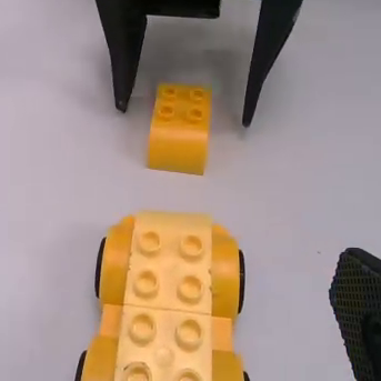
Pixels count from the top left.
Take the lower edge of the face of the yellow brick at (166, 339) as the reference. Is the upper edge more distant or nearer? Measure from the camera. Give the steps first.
Normal (right, down, forward): (0.05, -0.56, -0.83)
Result: more distant
